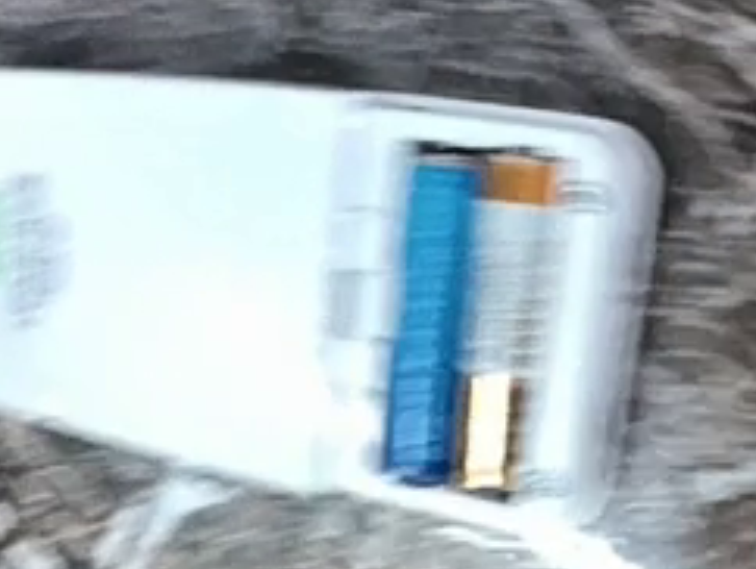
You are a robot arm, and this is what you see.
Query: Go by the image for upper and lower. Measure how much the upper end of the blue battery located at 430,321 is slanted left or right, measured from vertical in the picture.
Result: 5° right
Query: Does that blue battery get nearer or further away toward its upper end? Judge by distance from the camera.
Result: nearer
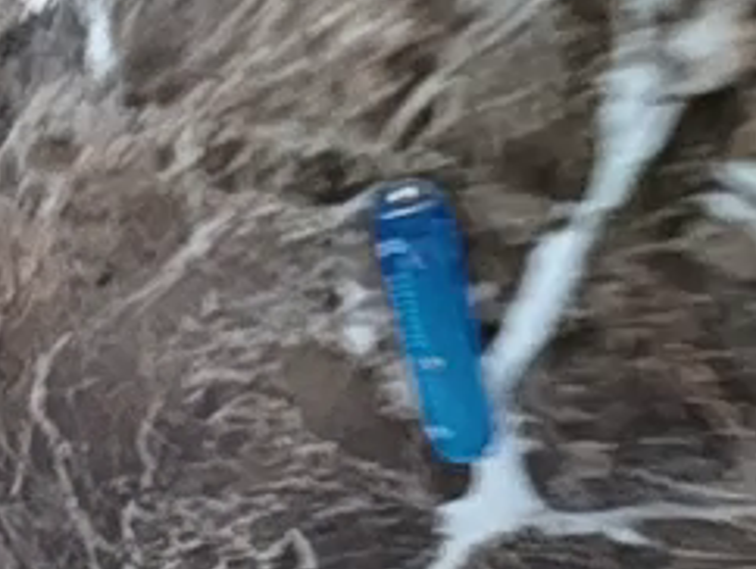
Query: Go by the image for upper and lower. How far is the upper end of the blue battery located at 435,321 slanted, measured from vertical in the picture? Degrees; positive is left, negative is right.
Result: 12
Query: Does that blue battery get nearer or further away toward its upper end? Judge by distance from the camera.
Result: nearer
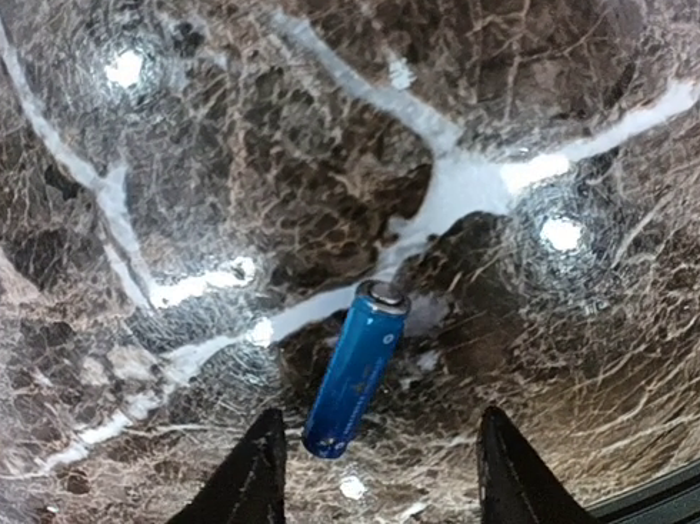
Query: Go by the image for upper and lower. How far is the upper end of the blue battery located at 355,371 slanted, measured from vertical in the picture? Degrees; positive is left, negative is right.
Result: -23
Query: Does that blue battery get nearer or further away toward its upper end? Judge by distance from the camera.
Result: nearer
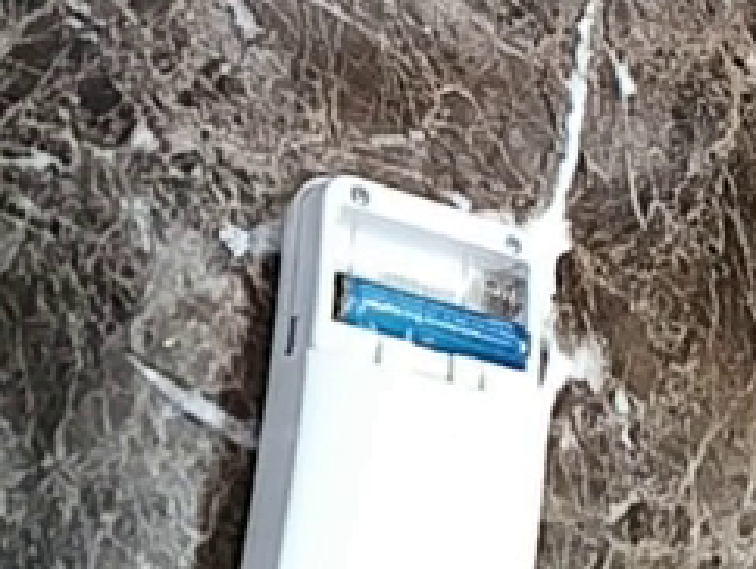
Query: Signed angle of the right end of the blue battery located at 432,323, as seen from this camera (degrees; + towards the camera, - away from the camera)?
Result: -32
